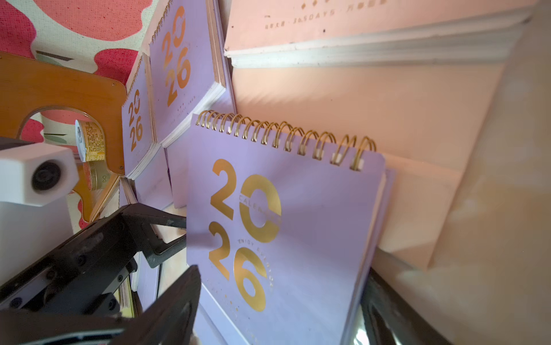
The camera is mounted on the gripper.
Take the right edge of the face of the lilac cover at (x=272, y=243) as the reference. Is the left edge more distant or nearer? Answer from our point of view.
more distant

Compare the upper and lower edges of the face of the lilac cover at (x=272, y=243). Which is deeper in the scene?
lower

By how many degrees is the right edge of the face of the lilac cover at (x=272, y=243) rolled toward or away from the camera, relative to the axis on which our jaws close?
toward by 39°

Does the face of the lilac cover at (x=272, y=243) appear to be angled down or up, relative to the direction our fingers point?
up

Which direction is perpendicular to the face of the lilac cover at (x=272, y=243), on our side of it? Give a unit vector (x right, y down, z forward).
[-0.64, 0.09, -0.76]

